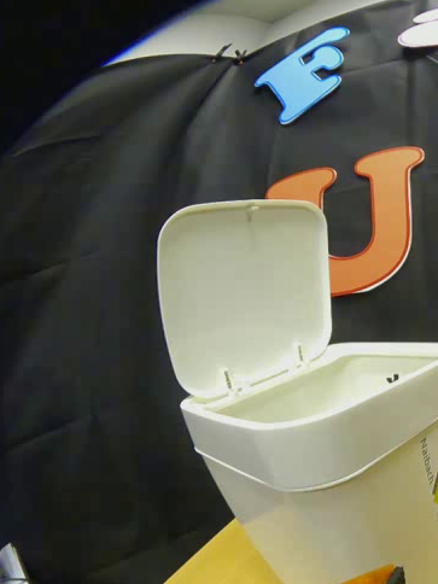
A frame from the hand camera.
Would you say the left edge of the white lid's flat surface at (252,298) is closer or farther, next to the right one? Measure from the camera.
closer
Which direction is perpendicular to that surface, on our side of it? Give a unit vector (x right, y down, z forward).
x=0.45, y=-0.08, z=-0.89
